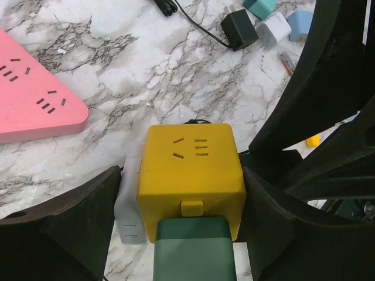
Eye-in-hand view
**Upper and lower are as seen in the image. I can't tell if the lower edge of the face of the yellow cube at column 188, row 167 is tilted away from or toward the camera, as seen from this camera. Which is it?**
Toward the camera

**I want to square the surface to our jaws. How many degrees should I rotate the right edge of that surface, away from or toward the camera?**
Turn it away from the camera by 1°

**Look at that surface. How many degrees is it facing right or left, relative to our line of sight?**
Left by 1°

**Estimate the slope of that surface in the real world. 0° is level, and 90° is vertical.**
46°

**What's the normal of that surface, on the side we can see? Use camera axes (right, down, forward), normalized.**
[-0.02, -0.75, -0.66]

